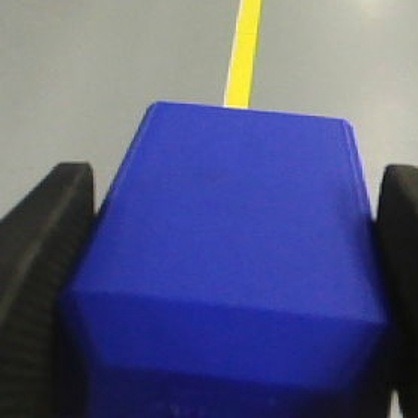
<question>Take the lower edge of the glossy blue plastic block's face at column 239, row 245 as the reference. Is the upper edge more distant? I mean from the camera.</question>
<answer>yes</answer>
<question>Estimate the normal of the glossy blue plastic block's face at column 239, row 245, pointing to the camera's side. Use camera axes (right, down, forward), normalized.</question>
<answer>x=0.07, y=-0.89, z=-0.45</answer>
